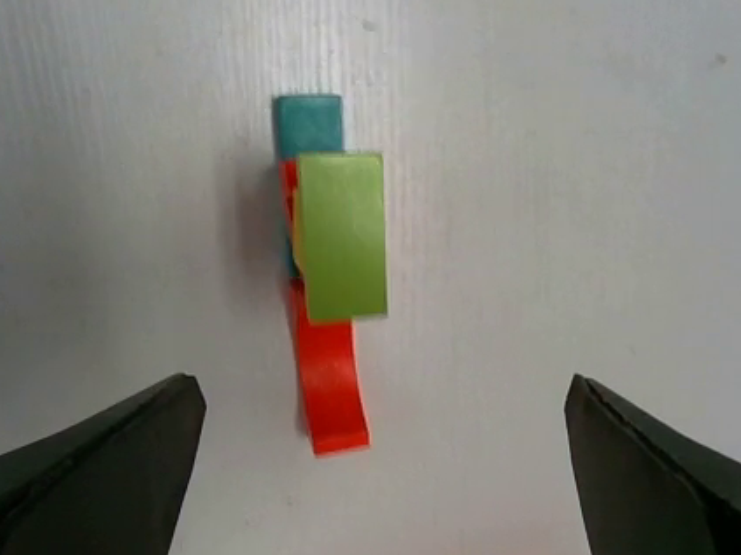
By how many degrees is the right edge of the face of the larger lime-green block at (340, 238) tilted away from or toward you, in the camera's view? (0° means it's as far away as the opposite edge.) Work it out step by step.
Normal (right, down, forward): x=0.23, y=0.16, z=-0.96
Result: 11 degrees away from me
